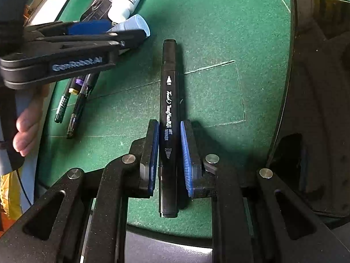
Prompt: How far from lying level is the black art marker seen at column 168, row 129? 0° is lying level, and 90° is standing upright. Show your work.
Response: Ends: upper column 169, row 39; lower column 167, row 217
Axis, lower to upper (right, down, forward): [0.00, -0.96, 0.26]
Up: [-0.46, -0.19, -0.87]
Result: 2°

